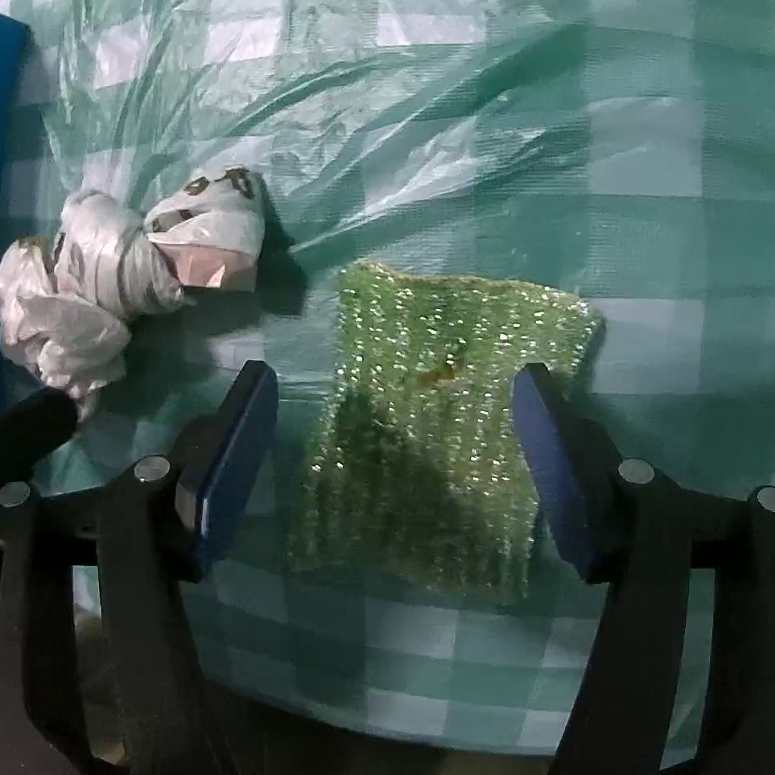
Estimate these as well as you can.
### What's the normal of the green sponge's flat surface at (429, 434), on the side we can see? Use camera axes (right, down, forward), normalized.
(-0.25, 0.25, -0.93)

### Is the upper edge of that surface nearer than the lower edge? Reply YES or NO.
YES

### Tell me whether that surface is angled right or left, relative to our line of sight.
Left

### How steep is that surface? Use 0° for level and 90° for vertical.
2°

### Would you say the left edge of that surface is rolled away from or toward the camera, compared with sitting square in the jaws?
Away from the camera

